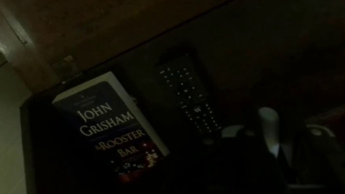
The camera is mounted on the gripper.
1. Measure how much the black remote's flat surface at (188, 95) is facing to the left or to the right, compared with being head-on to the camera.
Left by 8°.
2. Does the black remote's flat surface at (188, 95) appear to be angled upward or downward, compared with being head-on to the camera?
Down.
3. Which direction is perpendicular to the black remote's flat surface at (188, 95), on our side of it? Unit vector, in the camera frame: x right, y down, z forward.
[-0.16, 0.54, -0.82]
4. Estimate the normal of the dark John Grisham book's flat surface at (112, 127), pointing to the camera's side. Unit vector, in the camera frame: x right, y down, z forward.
[-0.15, 0.54, -0.83]
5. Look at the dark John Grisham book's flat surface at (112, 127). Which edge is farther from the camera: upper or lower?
Lower.
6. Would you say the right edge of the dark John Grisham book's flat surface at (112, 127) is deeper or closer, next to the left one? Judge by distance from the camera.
Closer.
